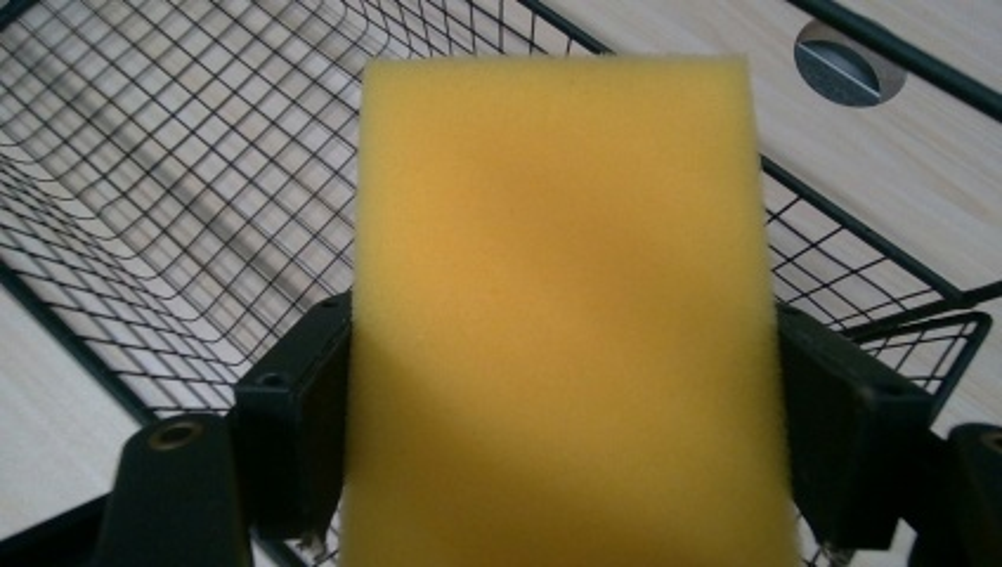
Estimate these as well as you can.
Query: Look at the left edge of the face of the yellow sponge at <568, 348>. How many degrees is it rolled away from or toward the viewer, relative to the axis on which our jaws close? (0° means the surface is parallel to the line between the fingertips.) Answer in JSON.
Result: {"direction": "away", "degrees": 1}
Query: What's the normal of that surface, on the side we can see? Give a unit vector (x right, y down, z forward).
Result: (-0.01, -0.17, -0.99)
